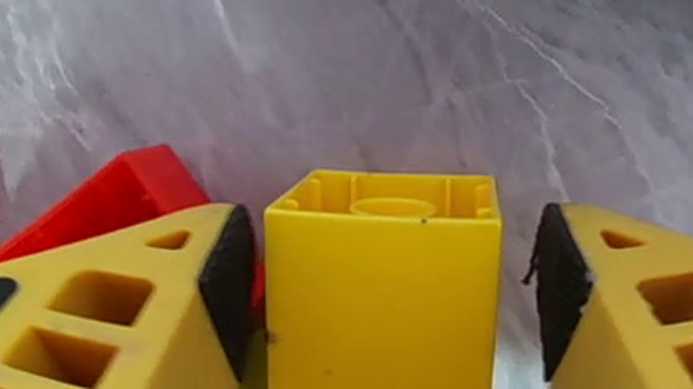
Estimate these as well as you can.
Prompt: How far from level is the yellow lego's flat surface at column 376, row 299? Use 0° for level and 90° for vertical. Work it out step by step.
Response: Normal (right, down, forward): [-0.17, 0.23, -0.96]
Up: [-0.18, 0.23, -0.96]
Result: 1 deg

